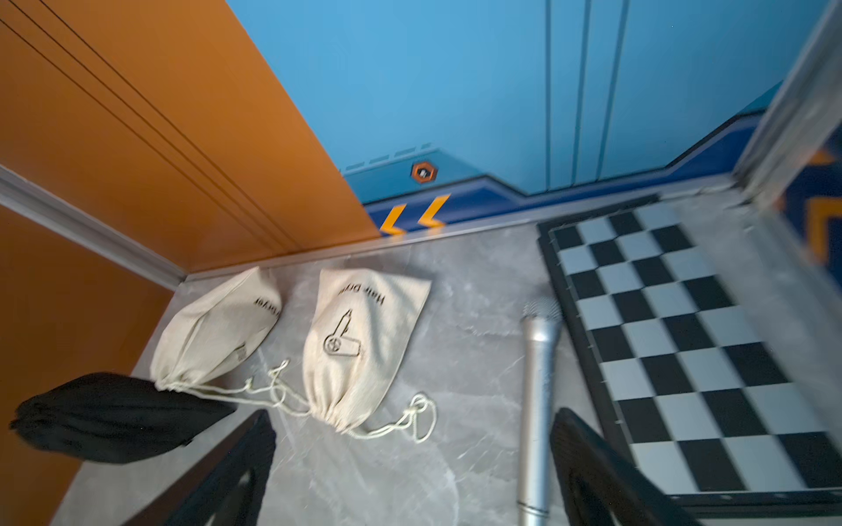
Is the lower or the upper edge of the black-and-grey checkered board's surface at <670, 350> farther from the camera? The upper edge.
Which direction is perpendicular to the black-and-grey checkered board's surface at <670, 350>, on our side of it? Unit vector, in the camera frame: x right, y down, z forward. [-0.33, -0.53, -0.78]
